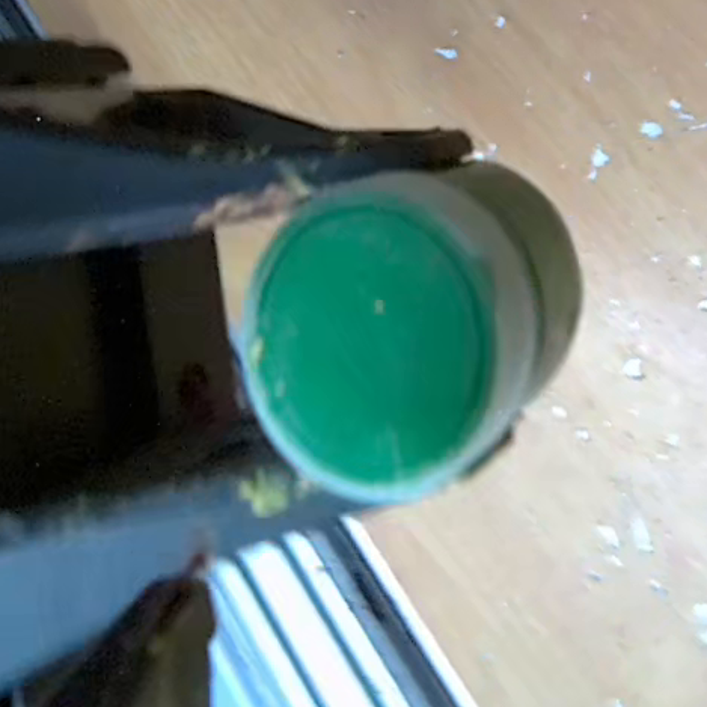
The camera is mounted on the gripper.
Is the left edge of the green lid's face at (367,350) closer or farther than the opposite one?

farther

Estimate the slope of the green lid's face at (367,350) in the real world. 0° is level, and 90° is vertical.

24°

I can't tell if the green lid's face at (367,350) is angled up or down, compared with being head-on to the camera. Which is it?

down

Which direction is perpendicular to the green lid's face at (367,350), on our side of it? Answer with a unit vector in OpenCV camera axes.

x=-0.32, y=0.19, z=-0.93

